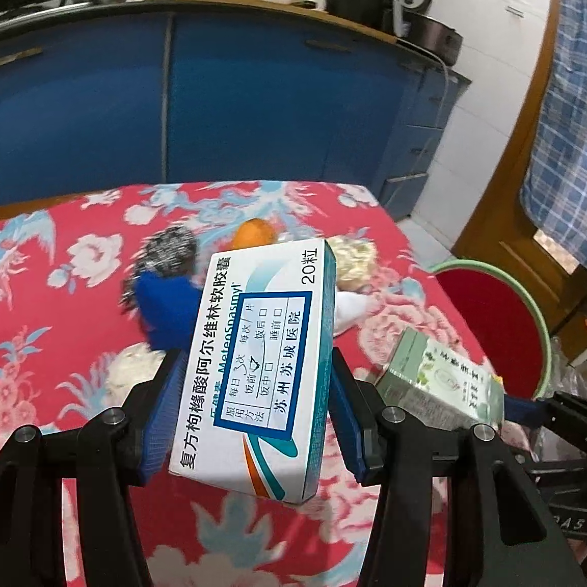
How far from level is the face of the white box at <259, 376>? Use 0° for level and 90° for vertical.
35°

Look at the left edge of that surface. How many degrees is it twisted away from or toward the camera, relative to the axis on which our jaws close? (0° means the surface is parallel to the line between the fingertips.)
Away from the camera by 25°

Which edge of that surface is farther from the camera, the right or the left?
The left edge

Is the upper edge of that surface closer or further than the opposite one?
Further

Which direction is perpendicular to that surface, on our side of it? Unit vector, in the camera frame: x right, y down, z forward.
[-0.30, -0.37, -0.88]

